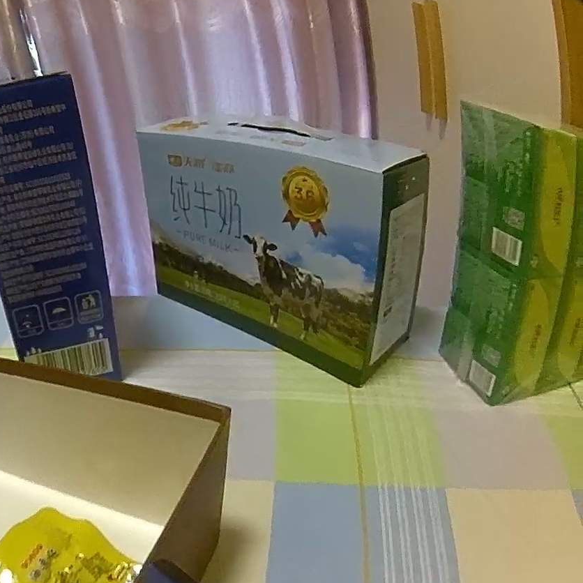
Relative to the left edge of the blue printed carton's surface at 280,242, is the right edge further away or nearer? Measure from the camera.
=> Nearer
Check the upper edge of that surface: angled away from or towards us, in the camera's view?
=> Towards
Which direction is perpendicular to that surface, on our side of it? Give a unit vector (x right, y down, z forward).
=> x=-0.54, y=0.34, z=-0.77
